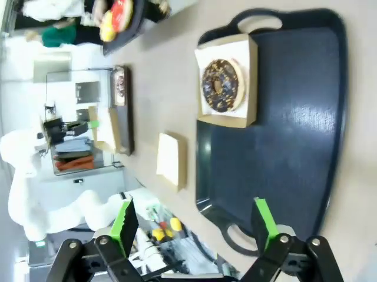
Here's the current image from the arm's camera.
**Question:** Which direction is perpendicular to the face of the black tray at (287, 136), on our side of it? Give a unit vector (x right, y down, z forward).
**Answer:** x=-0.83, y=0.11, z=-0.54

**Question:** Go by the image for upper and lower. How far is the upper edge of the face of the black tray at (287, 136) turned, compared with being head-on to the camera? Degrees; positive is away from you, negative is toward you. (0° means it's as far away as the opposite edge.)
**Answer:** -6

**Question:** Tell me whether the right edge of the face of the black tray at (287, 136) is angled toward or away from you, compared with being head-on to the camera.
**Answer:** toward

